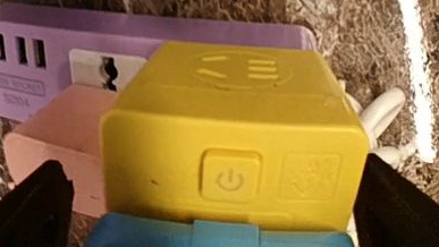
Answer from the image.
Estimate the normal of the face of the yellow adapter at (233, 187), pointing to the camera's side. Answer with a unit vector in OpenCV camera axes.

x=-0.07, y=0.40, z=-0.91

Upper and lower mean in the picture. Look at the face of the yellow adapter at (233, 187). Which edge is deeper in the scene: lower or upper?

lower

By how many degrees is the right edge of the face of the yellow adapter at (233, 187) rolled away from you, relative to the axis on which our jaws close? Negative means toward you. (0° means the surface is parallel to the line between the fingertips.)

-6

